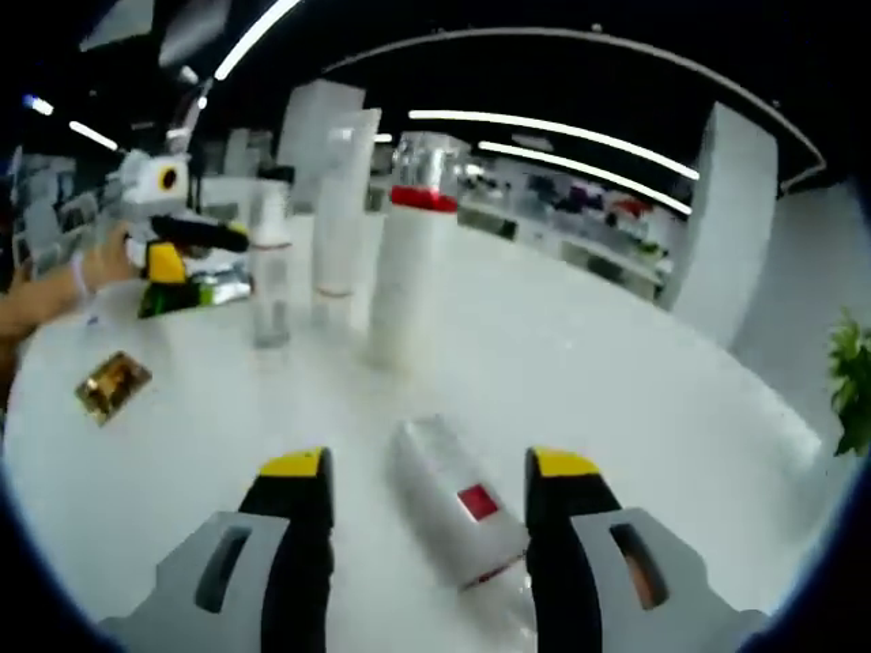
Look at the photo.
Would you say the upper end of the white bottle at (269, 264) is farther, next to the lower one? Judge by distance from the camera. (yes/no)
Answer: no
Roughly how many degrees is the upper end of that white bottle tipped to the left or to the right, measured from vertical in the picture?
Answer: 0 degrees
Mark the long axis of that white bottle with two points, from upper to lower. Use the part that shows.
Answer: (274, 182) and (273, 347)
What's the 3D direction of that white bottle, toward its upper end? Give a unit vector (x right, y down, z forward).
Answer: (0.17, -0.90, -0.40)
